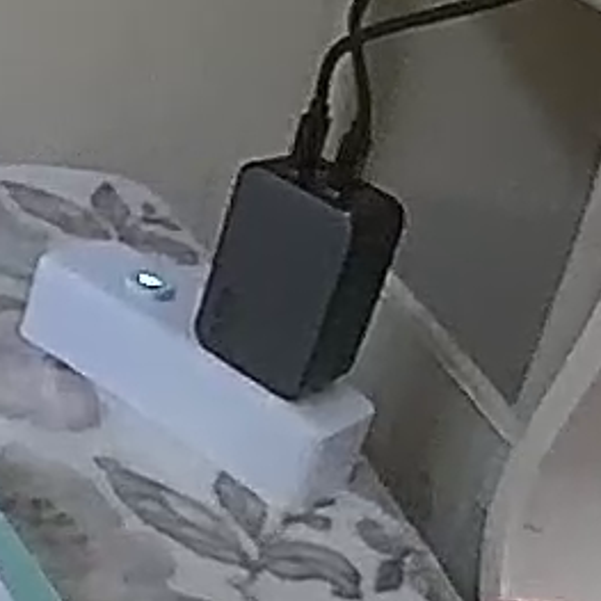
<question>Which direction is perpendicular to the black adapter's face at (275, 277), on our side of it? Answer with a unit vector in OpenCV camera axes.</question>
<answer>(-0.42, 0.22, -0.88)</answer>
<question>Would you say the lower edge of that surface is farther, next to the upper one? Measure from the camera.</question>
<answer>yes</answer>
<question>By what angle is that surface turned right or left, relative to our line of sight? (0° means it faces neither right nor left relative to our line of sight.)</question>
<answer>27 deg left</answer>
